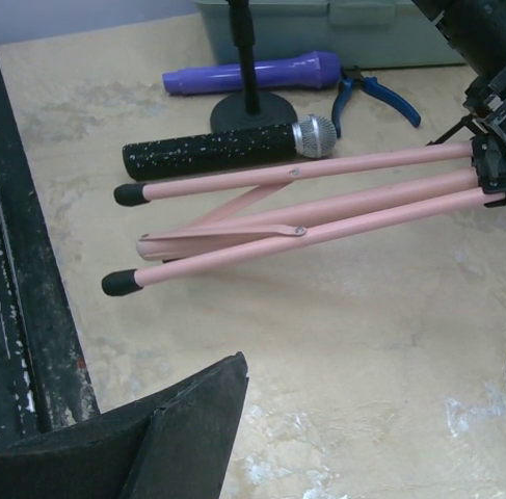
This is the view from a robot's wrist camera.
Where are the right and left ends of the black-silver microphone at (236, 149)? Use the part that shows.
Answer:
(336, 134) and (125, 166)
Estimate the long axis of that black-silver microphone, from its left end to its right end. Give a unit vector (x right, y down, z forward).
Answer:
(0.98, -0.20, -0.06)
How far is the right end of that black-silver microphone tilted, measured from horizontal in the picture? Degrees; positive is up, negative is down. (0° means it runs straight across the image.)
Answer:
9
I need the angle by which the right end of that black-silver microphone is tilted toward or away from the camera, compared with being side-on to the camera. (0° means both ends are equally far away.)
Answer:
Toward by 3°
